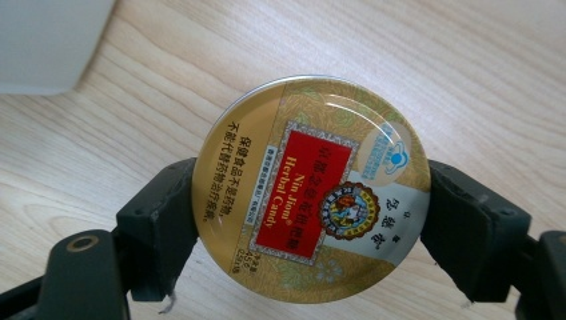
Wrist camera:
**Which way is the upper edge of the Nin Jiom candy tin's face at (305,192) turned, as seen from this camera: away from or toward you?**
toward

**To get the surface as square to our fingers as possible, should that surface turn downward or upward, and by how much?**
turn it down by 6 deg

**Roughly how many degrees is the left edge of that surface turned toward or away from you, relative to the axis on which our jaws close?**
away by 1 deg

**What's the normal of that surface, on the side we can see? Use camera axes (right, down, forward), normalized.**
[0.00, 0.21, -0.98]

